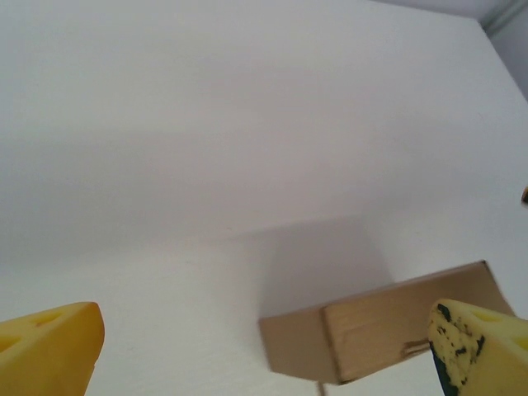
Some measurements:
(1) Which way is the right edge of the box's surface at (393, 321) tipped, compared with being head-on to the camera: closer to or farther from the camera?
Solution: Farther from the camera.
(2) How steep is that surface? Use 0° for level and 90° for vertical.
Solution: 1 degree.
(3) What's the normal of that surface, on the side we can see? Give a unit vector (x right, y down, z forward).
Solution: [0.34, -0.38, -0.86]
